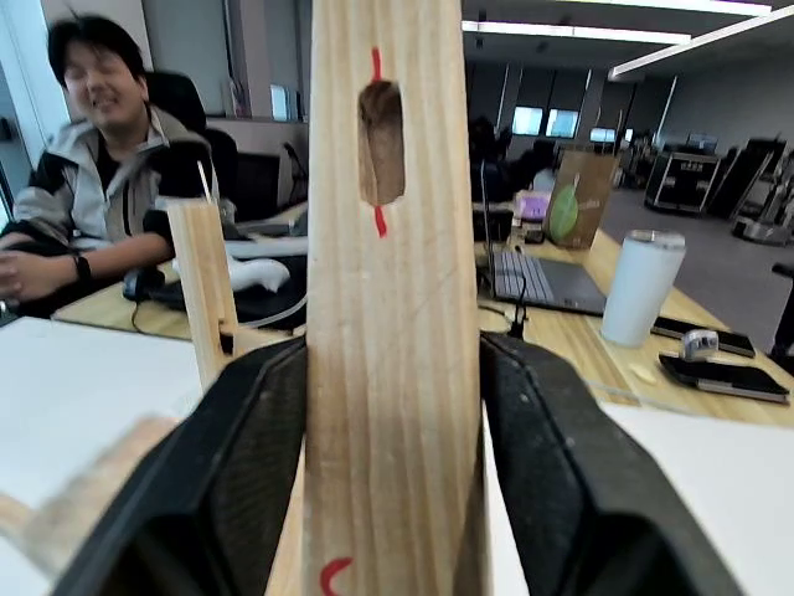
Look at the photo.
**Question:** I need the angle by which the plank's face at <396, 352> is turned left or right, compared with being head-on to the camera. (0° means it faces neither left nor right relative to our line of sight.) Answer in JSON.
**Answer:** {"direction": "left", "degrees": 8}

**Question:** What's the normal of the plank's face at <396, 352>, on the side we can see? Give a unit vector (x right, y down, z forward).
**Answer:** x=-0.14, y=-0.16, z=-0.98

